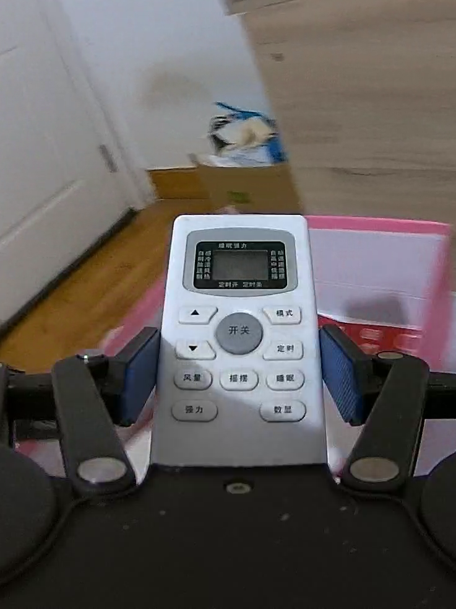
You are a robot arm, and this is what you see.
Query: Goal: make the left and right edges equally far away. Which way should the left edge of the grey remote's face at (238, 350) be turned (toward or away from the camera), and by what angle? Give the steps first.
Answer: Normal (right, down, forward): x=-0.07, y=-0.56, z=-0.83
Result: Turn it 4° toward the camera.
